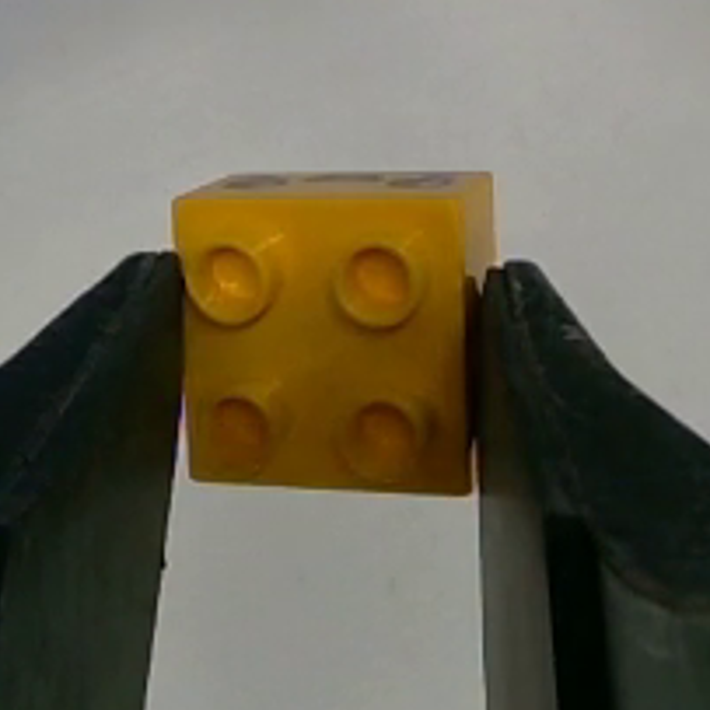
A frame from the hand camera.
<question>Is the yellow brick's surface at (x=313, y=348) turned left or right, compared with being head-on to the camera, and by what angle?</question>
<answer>11° left</answer>
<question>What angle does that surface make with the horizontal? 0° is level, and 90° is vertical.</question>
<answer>34°</answer>
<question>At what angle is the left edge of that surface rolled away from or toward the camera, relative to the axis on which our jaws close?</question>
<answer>8° away</answer>
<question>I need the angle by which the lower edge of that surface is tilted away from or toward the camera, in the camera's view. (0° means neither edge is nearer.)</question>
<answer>13° away</answer>
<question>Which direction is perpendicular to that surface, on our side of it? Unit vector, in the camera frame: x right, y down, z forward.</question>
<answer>[-0.15, 0.23, -0.96]</answer>
